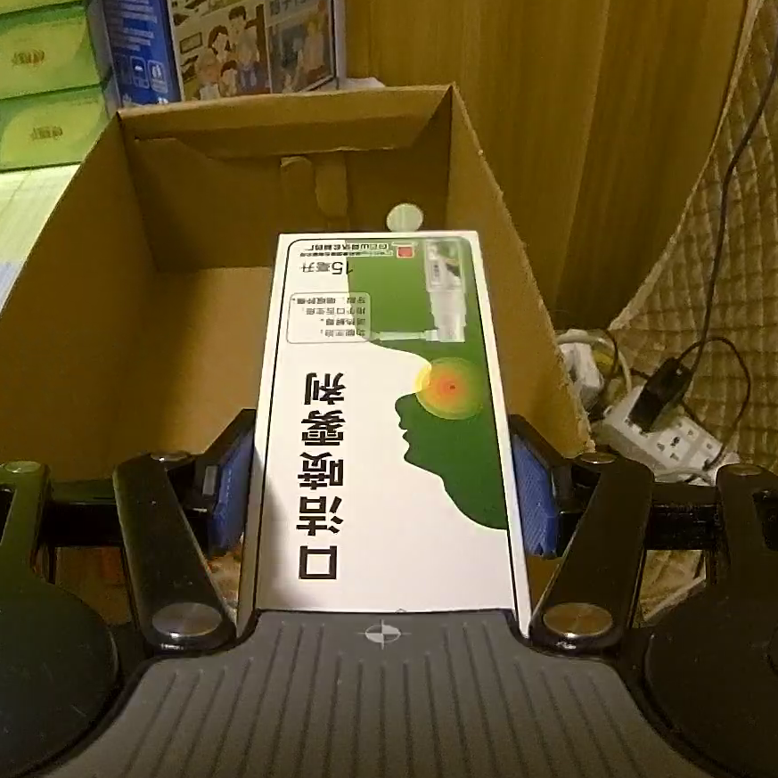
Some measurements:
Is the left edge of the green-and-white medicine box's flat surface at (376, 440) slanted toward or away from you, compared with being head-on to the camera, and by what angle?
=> 0 degrees
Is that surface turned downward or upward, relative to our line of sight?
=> up
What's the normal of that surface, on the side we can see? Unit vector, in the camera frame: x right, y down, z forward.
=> (0.02, -0.56, -0.83)
